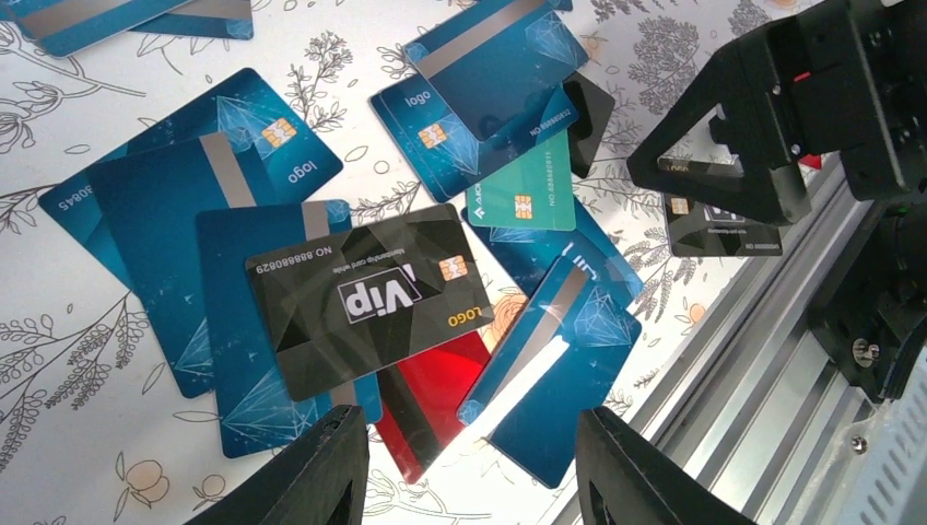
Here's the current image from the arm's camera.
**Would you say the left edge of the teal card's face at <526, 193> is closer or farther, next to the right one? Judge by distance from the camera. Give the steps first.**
Normal (right, down, forward): (0.36, -0.16, -0.92)
Result: Closer

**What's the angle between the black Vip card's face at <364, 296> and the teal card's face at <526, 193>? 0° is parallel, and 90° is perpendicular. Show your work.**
Normal (right, down, forward): (0.37, -0.19, -0.91)
Other normal: (0.36, -0.16, -0.92)
Result: 2°

